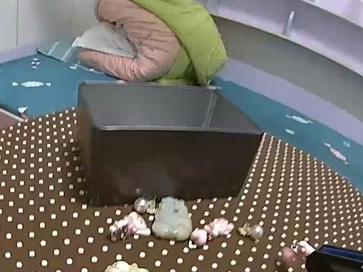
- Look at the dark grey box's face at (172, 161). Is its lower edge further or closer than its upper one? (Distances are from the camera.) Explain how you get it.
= Normal (right, down, forward): (0.38, 0.49, -0.79)
Result: Further.
